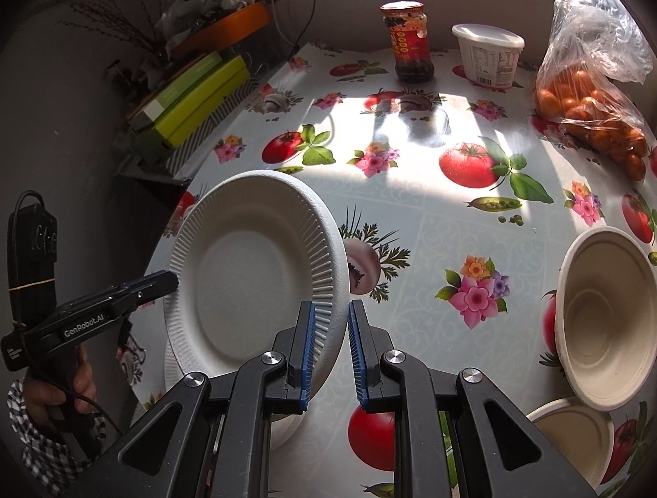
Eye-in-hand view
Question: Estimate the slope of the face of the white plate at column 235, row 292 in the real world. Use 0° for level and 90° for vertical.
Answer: 12 deg

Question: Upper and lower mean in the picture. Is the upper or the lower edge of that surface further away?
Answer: Upper

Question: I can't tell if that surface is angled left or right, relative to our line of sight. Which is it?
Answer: Left

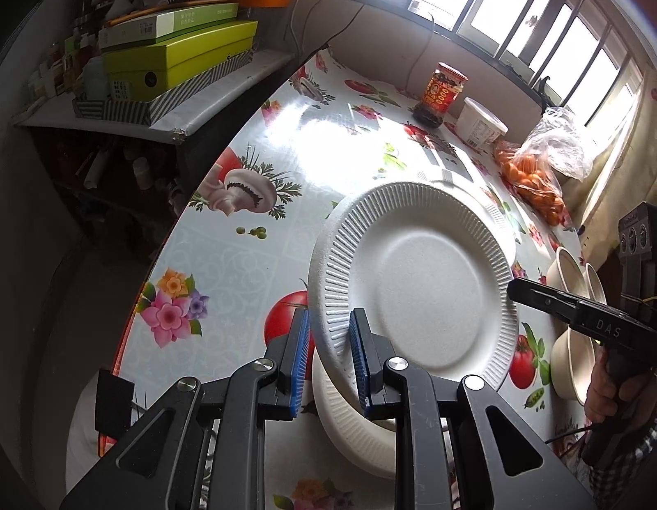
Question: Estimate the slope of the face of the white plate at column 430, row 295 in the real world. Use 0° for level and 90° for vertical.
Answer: 9 deg

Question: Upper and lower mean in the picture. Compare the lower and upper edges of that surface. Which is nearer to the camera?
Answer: Lower

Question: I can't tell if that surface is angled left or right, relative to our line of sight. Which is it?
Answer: Right

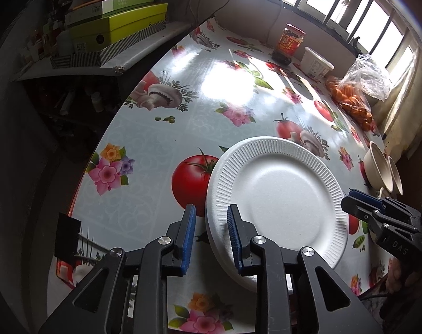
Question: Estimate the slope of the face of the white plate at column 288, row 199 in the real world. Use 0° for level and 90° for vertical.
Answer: 3 deg

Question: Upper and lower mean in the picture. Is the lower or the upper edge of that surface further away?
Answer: Upper

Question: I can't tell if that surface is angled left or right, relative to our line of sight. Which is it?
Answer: Right

